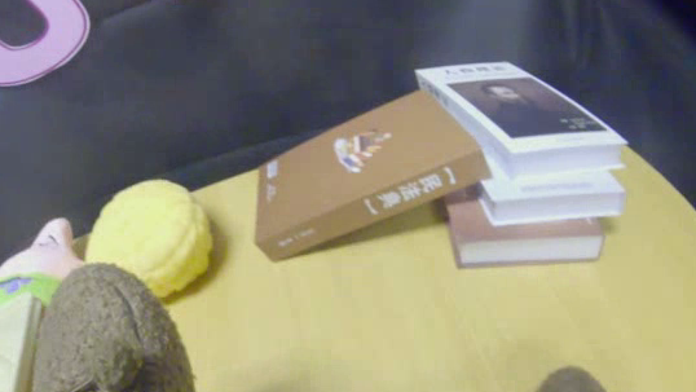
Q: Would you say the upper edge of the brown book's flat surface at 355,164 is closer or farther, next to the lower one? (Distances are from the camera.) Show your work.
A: Normal (right, down, forward): x=-0.47, y=-0.67, z=-0.58
Result: Farther
